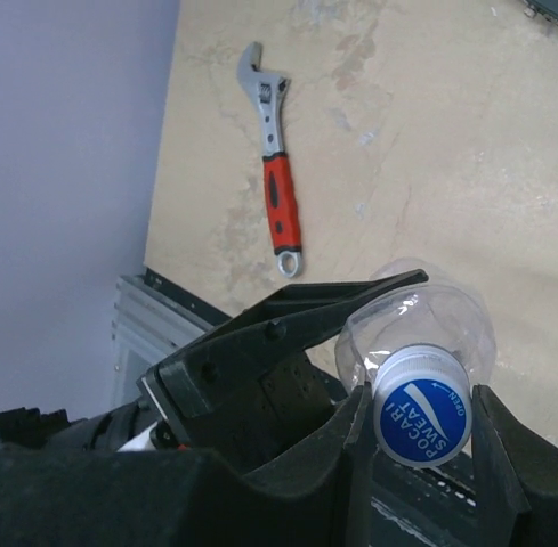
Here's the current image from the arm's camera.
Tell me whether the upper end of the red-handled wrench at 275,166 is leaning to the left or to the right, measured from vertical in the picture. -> left
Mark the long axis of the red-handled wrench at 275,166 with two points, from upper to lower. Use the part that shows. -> 257,42 and 291,277
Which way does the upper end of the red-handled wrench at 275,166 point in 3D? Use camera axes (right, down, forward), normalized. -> (-0.14, -0.99, 0.06)
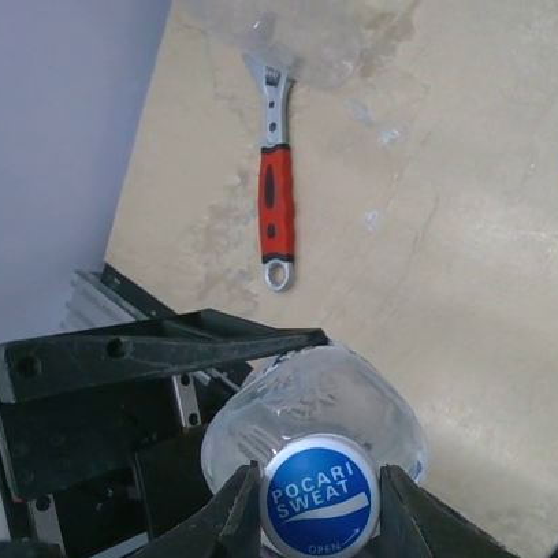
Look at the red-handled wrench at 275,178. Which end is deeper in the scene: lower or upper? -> the upper end
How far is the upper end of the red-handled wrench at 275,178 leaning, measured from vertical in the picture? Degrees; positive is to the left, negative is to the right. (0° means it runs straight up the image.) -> 1
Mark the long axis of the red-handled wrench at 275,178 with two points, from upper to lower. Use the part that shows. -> 273,55 and 277,290
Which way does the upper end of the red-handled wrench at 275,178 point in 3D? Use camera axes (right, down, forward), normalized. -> (-0.01, -1.00, 0.08)
